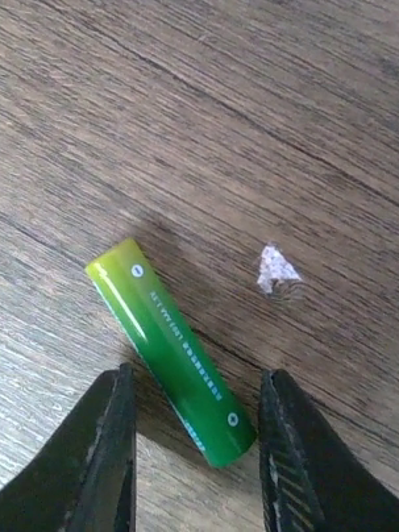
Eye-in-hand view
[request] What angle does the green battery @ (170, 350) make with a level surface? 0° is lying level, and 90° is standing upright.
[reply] 1°
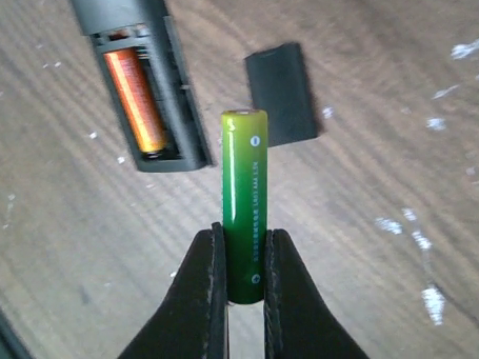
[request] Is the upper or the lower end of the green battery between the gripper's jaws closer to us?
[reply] upper
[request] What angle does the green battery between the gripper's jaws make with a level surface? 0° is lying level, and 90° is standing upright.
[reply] 2°
